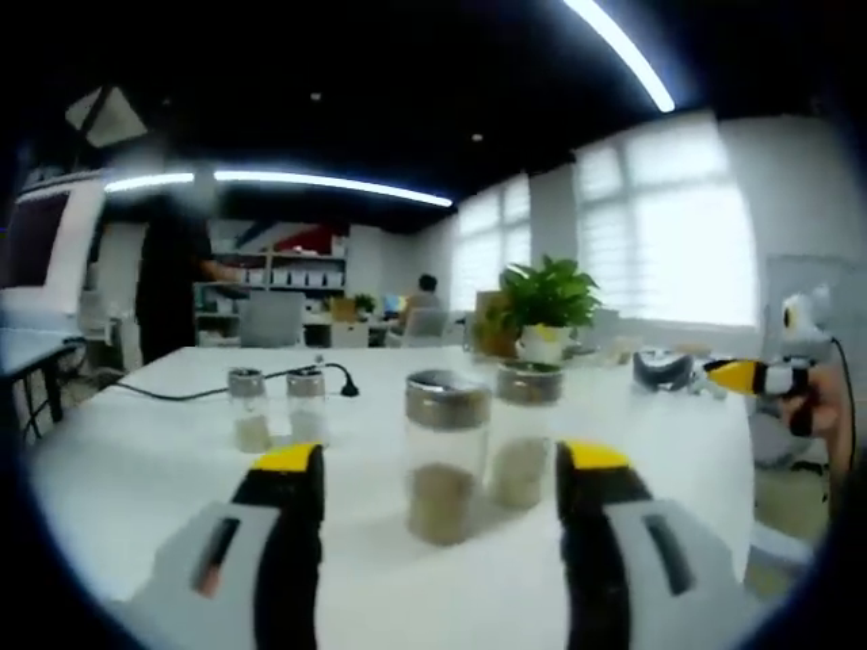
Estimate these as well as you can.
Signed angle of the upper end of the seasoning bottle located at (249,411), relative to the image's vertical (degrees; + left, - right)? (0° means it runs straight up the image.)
5

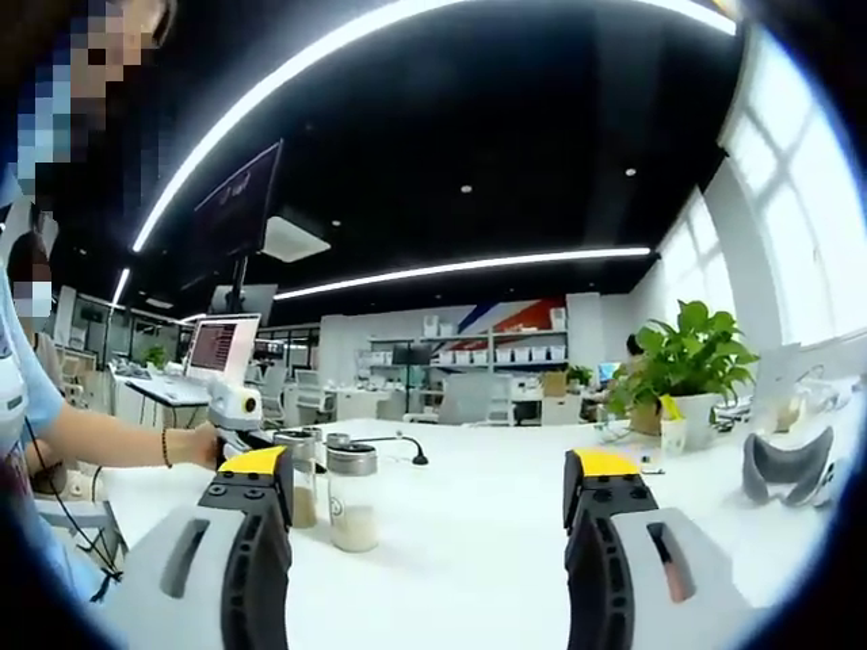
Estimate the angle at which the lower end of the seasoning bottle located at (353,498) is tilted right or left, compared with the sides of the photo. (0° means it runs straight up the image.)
right by 4 degrees

